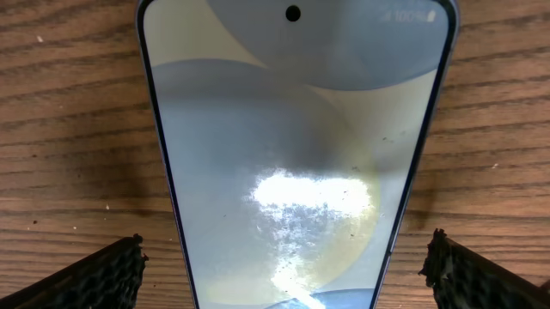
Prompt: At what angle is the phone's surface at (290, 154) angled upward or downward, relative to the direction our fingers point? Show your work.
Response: Normal (right, down, forward): (-0.05, 0.49, -0.87)
Fingers: (0.01, -0.44, 0.90)
Result: downward by 4°

